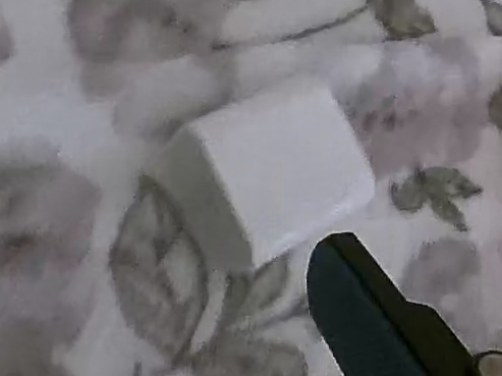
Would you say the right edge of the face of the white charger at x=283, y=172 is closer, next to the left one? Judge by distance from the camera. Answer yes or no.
No

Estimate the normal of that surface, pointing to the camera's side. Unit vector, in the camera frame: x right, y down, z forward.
[0.34, -0.15, -0.93]

